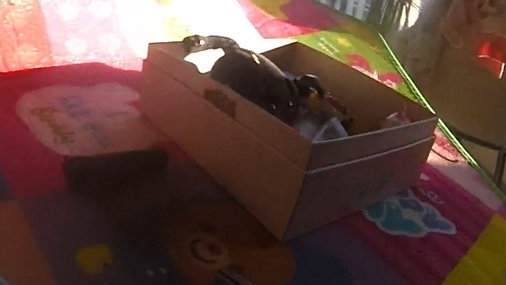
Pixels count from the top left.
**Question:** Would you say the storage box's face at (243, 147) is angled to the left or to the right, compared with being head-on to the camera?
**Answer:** Left.

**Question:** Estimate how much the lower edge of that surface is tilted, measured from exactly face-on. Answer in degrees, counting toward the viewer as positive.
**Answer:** -10

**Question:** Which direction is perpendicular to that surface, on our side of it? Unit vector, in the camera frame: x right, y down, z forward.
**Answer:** (-0.73, 0.11, -0.67)

